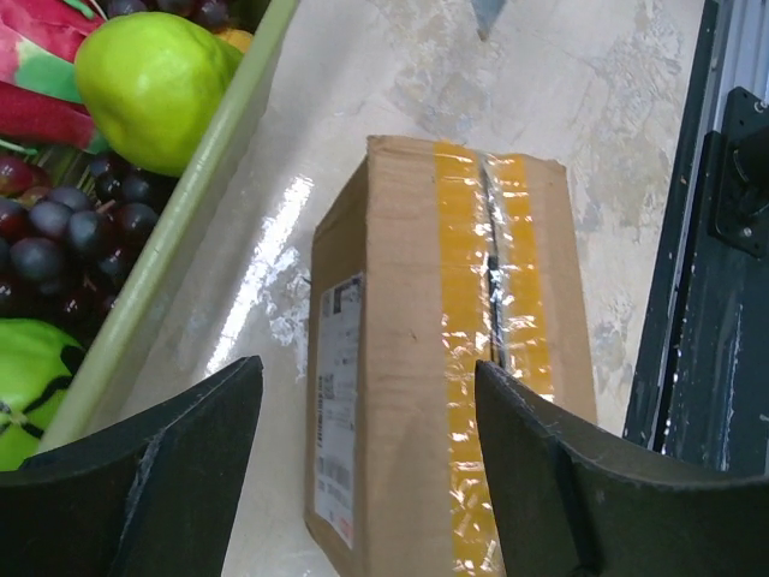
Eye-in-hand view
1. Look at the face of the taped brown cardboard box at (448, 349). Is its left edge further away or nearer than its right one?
Nearer.
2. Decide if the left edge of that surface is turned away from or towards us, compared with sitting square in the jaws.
Towards.
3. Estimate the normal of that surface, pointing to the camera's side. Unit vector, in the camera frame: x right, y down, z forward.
x=0.25, y=-0.22, z=-0.94
